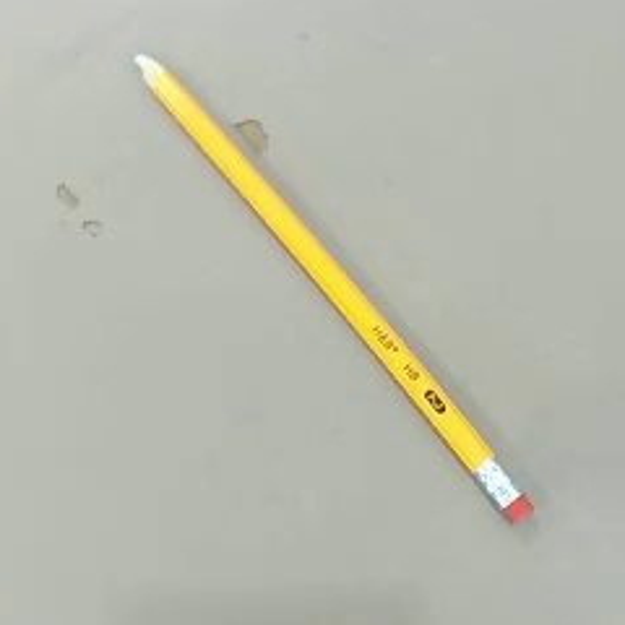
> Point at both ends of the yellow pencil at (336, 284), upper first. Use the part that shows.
(139, 55) and (525, 518)
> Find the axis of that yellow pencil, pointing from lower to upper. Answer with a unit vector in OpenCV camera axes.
(-0.60, -0.74, 0.29)
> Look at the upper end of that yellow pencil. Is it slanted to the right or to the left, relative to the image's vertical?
left
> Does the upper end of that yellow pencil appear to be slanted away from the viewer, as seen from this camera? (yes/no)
yes
